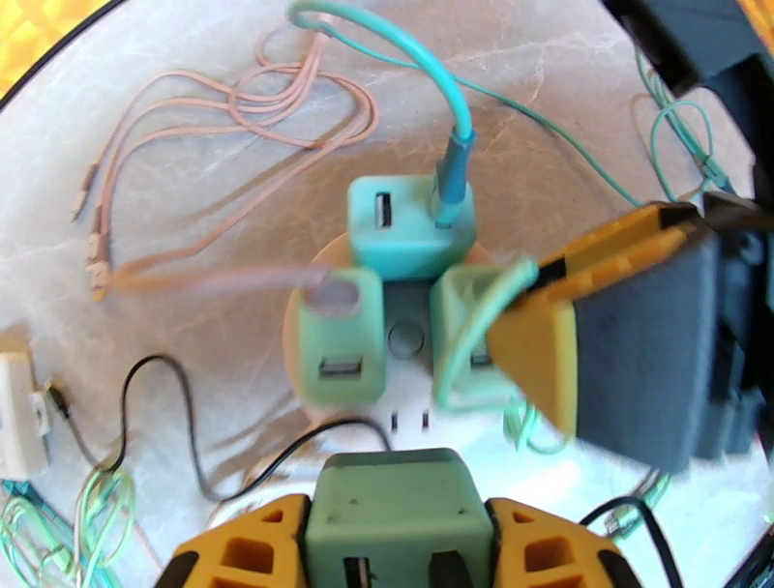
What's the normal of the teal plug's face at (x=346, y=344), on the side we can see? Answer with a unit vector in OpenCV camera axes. x=0.05, y=-0.10, z=-0.99
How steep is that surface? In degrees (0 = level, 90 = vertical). 2°
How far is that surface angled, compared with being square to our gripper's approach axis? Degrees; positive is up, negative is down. 31
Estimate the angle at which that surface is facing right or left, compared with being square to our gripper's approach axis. 3° right
